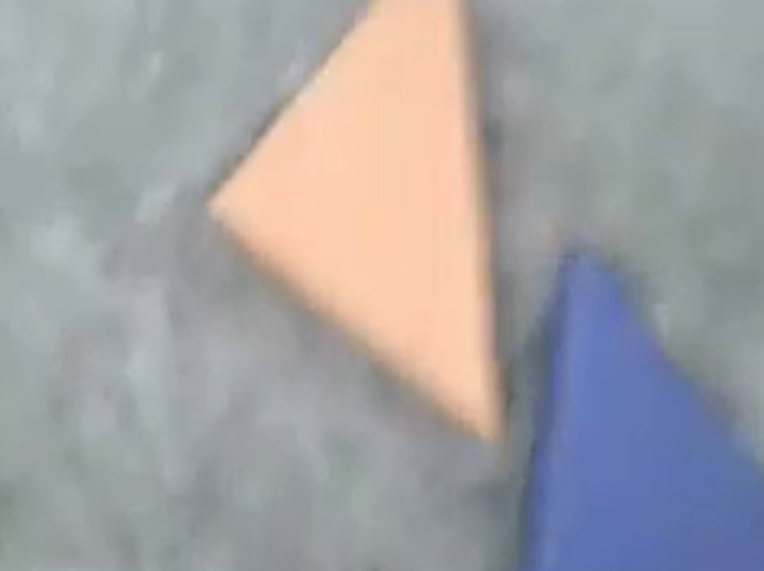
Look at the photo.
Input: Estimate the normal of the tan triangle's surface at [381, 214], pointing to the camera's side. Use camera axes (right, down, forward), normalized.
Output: [0.09, -0.26, -0.96]
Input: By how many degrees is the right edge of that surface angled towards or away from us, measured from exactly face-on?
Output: 5 degrees away from us
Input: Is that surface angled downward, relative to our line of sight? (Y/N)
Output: N
